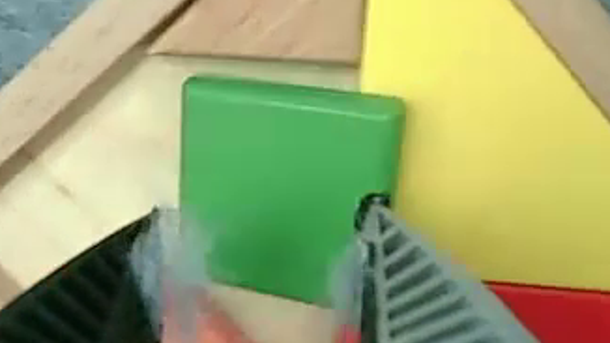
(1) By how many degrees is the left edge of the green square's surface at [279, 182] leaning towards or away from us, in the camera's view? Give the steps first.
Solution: Normal (right, down, forward): [-0.17, 0.33, -0.93]
Result: 12 deg away from us
